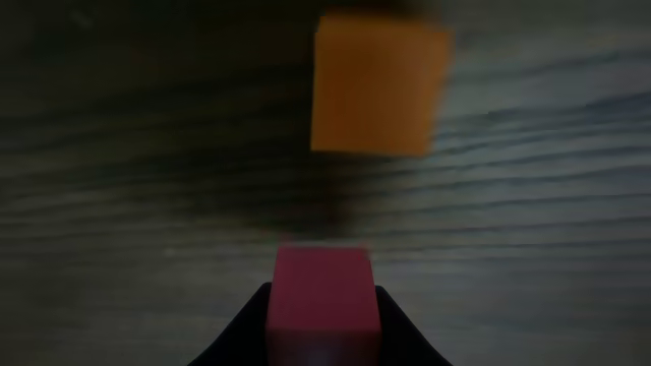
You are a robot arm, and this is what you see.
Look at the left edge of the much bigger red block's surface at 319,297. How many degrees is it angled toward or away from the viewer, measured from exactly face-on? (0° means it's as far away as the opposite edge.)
4 degrees toward
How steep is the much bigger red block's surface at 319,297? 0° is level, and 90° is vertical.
88 degrees
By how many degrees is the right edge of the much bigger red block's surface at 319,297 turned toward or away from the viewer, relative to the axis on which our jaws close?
4 degrees away
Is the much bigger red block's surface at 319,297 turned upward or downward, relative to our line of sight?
Up
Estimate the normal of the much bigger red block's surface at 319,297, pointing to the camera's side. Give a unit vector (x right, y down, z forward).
[0.06, -0.87, -0.49]
